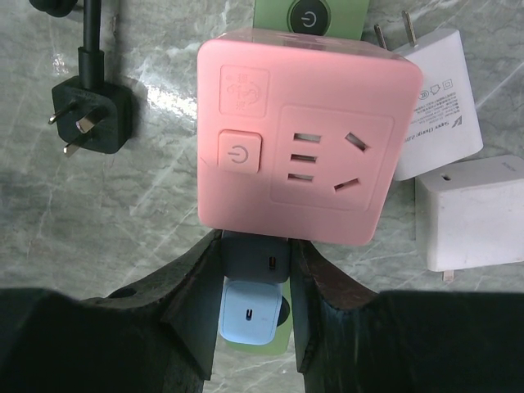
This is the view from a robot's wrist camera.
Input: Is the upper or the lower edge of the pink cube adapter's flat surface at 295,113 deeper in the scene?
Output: The lower edge
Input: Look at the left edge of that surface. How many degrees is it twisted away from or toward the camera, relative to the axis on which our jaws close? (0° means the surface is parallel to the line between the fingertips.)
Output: Away from the camera by 3°
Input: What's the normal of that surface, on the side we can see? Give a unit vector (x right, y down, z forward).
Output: [-0.08, 0.48, -0.87]
